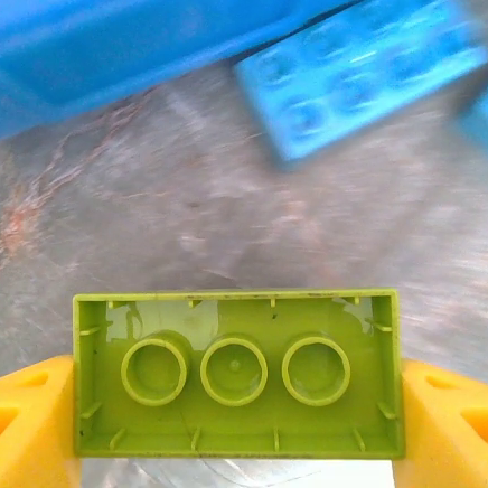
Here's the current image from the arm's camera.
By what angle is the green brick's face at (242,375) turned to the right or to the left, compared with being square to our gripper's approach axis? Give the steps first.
Normal (right, down, forward): (-0.05, -0.08, -1.00)
Fingers: (-0.01, -0.48, 0.88)
Result: 4 degrees to the left

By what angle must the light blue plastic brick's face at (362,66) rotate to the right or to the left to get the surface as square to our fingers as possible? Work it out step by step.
Normal (right, down, forward): (0.07, 0.00, -1.00)
Fingers: (-0.01, -0.48, 0.88)
Result: turn it 4 degrees to the left

